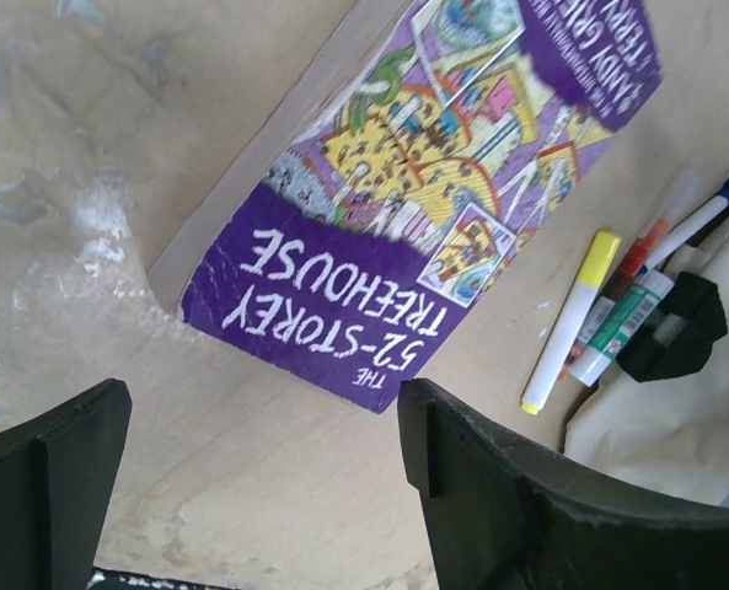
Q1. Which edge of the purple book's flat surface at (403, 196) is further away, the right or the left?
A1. right

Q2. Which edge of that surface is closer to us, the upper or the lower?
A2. upper

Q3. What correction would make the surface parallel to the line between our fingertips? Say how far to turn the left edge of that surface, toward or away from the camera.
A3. turn it away from the camera by 26°

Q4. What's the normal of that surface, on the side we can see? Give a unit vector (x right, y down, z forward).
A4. (0.53, 0.48, -0.70)

